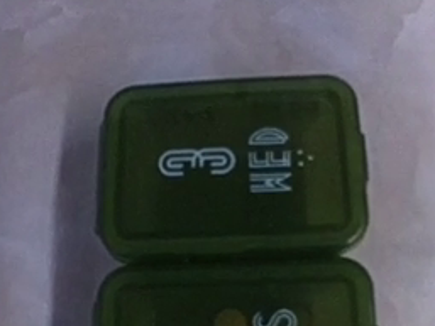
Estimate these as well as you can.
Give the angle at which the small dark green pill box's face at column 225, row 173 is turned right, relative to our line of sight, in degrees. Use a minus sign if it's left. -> -5
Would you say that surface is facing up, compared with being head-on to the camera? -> Yes.
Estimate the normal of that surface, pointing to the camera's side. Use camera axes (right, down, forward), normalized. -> [-0.10, -0.33, -0.94]
